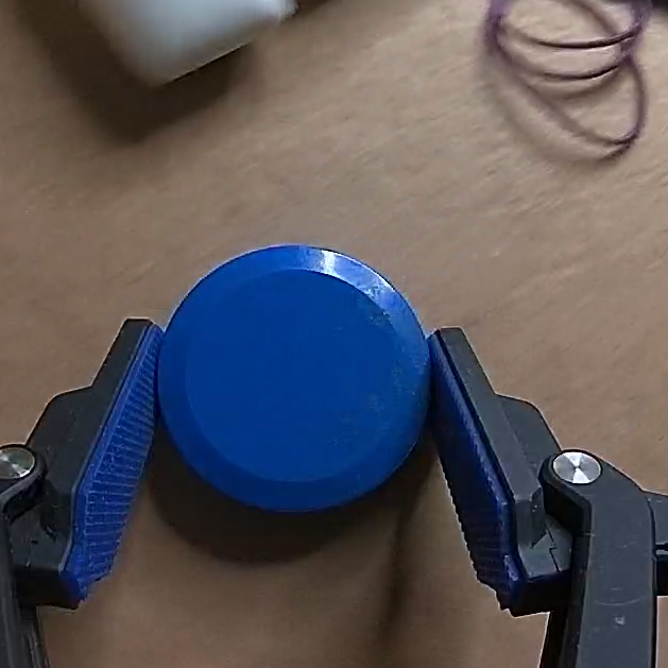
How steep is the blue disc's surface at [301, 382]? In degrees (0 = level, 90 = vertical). 2 degrees
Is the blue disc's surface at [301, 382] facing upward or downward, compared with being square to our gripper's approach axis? Up
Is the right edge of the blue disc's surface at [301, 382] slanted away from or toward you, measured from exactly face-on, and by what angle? 2 degrees away
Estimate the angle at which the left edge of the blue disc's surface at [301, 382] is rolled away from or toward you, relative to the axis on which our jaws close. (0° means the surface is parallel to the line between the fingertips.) 1 degree toward
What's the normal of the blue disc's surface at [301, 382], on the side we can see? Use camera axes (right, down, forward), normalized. x=0.08, y=-0.16, z=-0.98
